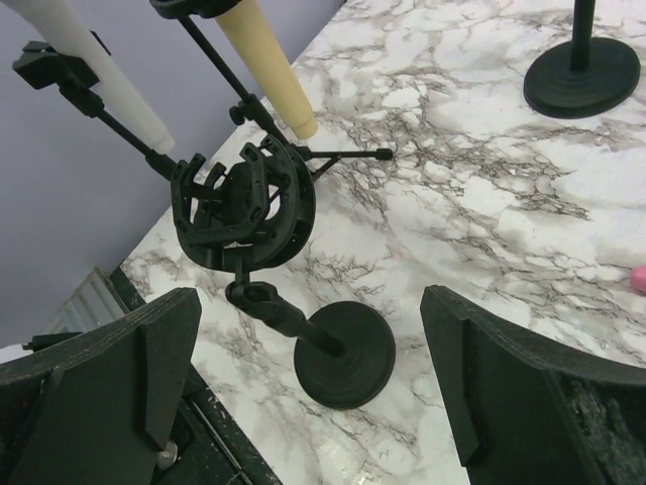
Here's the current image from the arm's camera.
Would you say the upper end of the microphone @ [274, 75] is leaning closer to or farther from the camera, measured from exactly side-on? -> Closer.
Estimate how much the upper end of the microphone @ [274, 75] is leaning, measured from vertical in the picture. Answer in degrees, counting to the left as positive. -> 30
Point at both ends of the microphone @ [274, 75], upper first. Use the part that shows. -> [232, 4] and [310, 137]
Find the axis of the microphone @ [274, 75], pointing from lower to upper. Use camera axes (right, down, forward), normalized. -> x=-0.39, y=-0.50, z=-0.78
